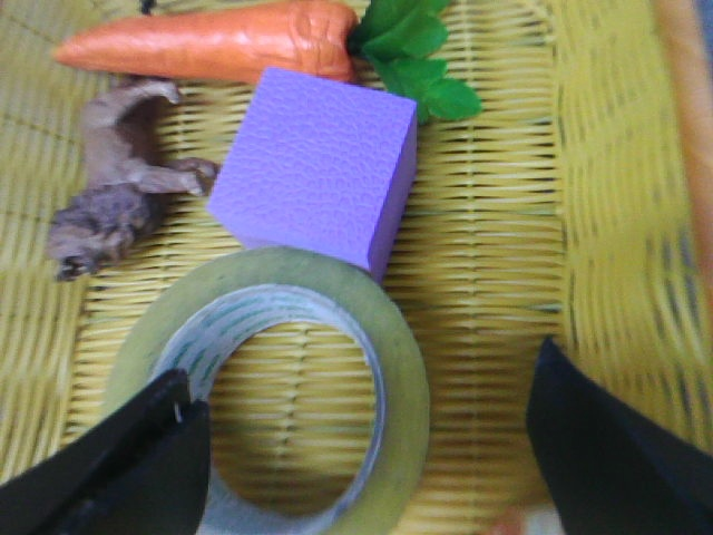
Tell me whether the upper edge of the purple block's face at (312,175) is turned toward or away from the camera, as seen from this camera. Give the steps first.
Normal (right, down, forward): [-0.08, -0.25, -0.96]
Result: away

